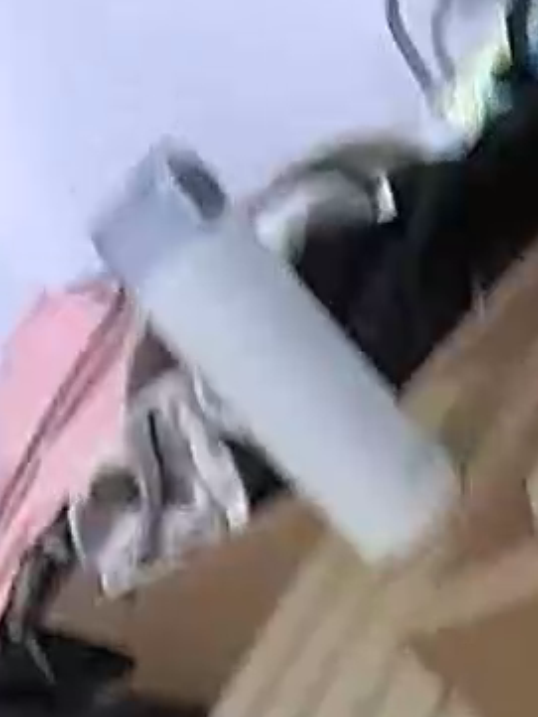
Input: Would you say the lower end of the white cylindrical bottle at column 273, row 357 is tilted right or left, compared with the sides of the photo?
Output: Right.
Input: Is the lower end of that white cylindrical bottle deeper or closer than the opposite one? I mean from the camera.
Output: Deeper.
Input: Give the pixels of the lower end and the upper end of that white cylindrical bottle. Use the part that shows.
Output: column 426, row 538 and column 130, row 173
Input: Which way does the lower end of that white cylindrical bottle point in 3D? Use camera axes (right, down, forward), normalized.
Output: [0.65, 0.74, 0.17]
